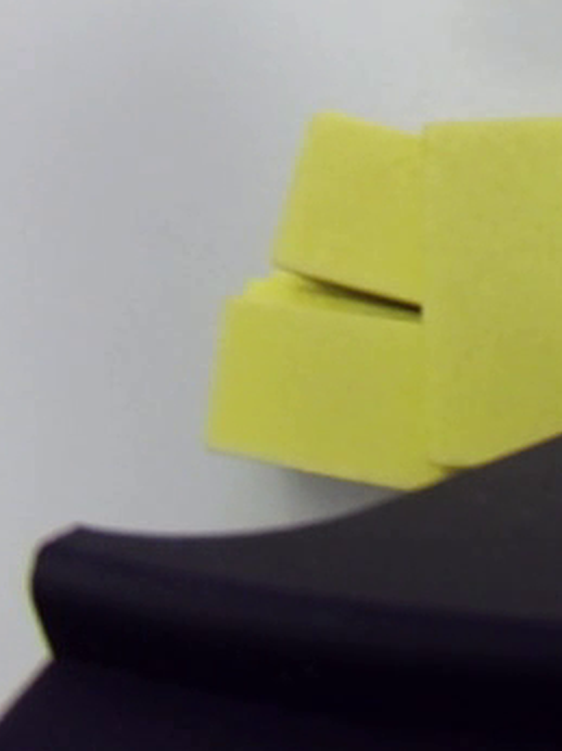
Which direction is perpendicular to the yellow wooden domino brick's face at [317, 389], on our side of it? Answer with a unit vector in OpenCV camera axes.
(-0.42, -0.10, -0.90)
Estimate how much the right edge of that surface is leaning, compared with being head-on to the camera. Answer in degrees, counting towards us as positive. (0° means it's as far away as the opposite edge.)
23
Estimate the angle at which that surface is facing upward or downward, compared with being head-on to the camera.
Up by 5 degrees.
